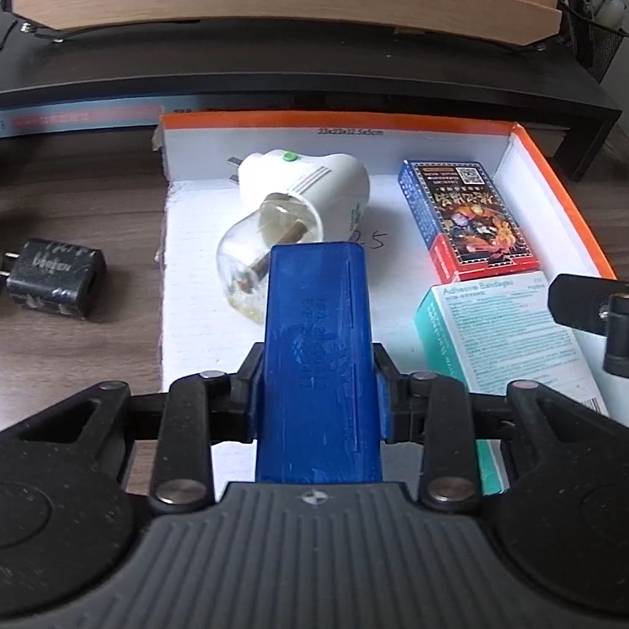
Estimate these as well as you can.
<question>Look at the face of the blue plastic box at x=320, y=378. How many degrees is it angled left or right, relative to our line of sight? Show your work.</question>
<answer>Normal (right, down, forward): [-0.04, -0.53, -0.85]
Result: Left by 2 degrees.</answer>
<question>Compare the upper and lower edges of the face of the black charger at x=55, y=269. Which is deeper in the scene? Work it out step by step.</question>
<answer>Normal (right, down, forward): [0.14, -0.49, -0.86]
Result: Upper.</answer>
